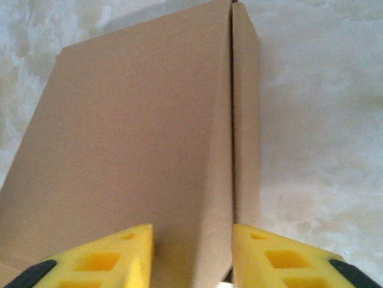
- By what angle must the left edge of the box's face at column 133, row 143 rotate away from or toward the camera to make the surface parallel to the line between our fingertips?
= turn it toward the camera by 27°
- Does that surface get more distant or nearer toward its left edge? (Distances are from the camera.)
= more distant
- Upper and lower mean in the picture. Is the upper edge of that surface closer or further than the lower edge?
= further
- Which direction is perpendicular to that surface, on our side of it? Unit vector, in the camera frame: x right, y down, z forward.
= x=-0.45, y=-0.29, z=-0.85
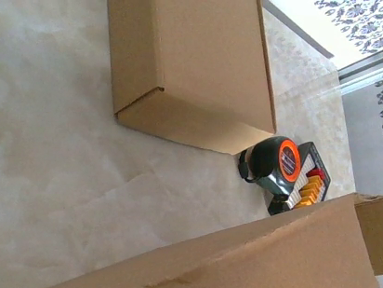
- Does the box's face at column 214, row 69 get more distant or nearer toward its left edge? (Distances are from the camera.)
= nearer
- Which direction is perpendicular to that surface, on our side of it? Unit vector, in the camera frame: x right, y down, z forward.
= x=0.74, y=-0.28, z=-0.61
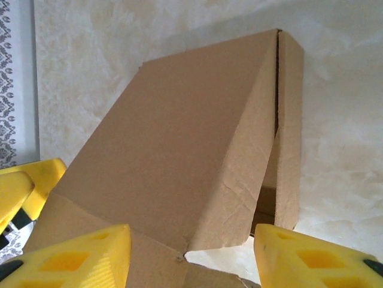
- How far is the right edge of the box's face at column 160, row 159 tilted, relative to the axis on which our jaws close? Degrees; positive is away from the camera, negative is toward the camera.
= -29
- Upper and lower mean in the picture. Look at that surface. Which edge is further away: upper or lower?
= upper
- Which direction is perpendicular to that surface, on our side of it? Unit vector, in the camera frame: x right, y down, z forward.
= x=-0.48, y=-0.57, z=-0.66
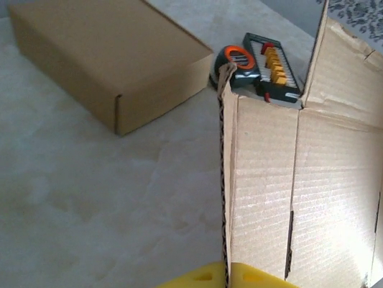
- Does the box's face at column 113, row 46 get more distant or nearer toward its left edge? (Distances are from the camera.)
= nearer
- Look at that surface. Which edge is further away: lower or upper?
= upper
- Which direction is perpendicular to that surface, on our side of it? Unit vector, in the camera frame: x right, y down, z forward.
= x=0.24, y=-0.64, z=-0.73
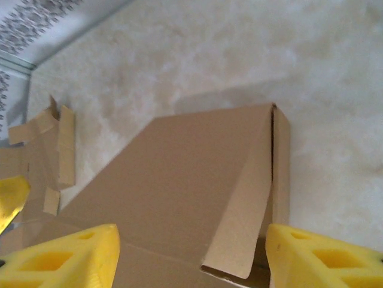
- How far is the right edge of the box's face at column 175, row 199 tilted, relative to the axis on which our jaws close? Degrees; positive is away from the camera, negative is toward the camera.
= -21
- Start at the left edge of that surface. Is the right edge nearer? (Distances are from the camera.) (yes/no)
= yes
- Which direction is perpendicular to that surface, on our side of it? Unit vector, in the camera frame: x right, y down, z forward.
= x=-0.35, y=-0.79, z=-0.50
